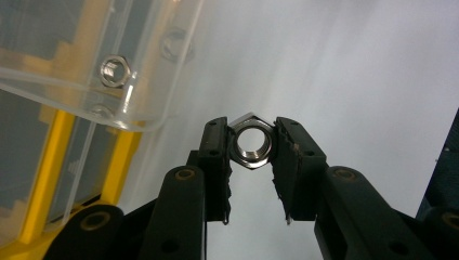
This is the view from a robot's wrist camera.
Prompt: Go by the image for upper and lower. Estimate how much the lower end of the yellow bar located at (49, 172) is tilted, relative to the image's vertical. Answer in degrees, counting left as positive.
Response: 16

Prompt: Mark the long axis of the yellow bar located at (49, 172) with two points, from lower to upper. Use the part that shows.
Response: (28, 243) and (66, 112)

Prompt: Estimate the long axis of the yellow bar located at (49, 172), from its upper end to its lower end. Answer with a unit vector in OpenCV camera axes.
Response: (-0.32, 0.95, 0.07)

